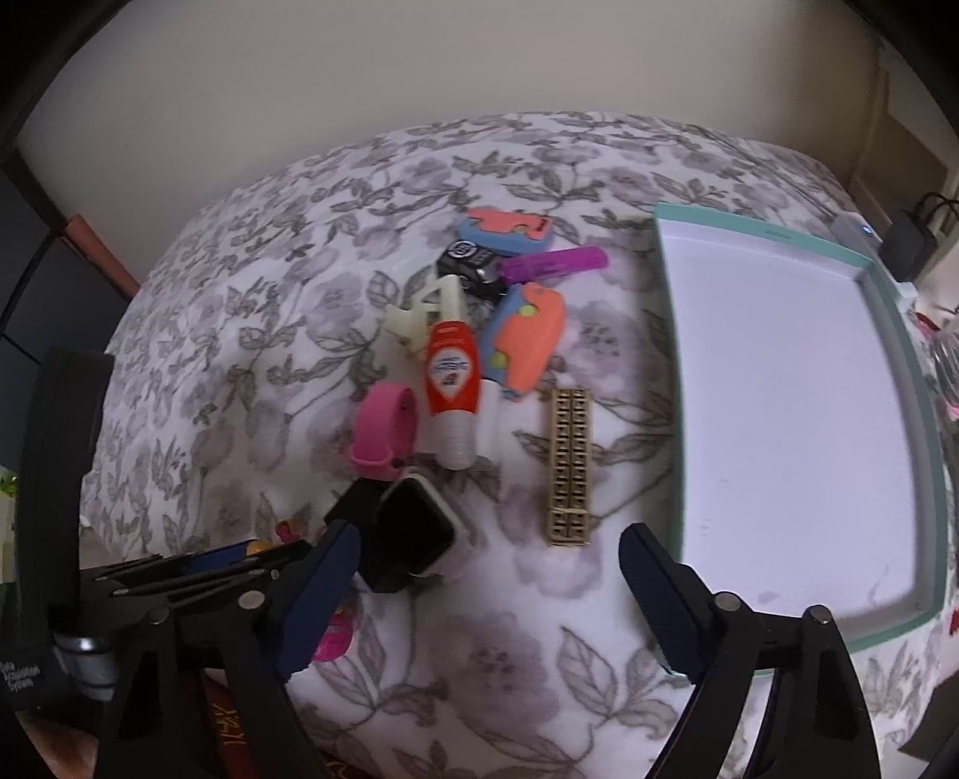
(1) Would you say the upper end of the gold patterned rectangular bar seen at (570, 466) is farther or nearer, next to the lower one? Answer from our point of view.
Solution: farther
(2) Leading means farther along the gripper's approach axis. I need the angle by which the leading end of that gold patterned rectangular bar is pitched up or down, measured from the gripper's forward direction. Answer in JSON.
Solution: {"direction": "up", "degrees": 53}
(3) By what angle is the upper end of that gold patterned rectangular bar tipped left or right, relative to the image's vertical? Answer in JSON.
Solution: {"direction": "none", "degrees": 0}
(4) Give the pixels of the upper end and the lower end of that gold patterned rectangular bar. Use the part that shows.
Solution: (569, 386) and (568, 547)
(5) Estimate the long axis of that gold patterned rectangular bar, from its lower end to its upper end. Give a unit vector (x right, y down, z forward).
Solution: x=0.08, y=-0.89, z=0.46
